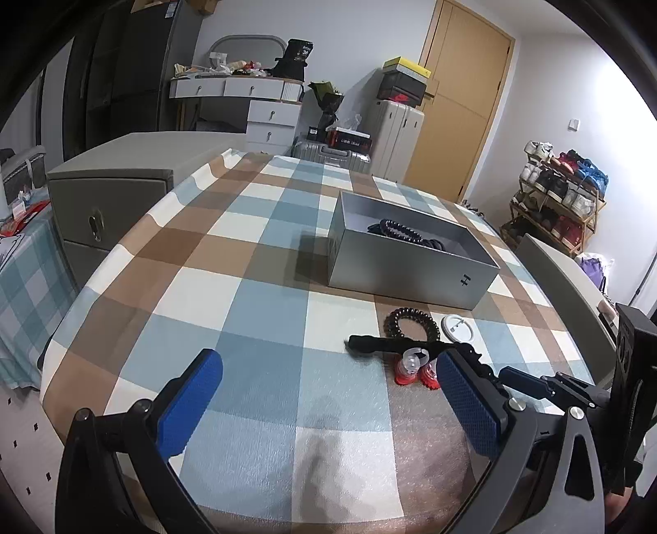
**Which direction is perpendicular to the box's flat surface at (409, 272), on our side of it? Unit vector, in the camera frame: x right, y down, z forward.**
[0.00, 0.59, -0.81]

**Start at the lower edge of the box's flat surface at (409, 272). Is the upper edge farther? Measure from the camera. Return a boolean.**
False

